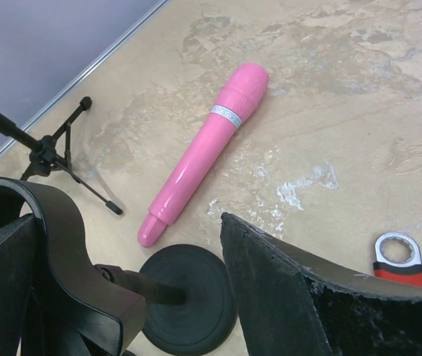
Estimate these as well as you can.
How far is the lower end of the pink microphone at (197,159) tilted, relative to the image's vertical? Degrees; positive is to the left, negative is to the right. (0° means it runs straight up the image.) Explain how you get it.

Ends: lower (141,244); upper (259,65)
Result: 34

